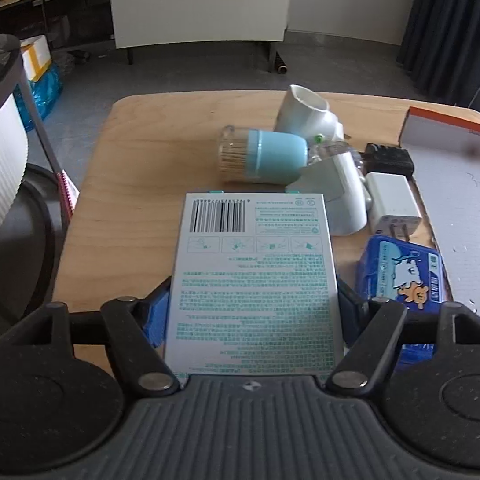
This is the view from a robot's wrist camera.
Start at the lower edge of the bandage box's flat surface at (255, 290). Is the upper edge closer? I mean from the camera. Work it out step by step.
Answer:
Normal (right, down, forward): x=-0.02, y=-0.53, z=-0.85
Result: No
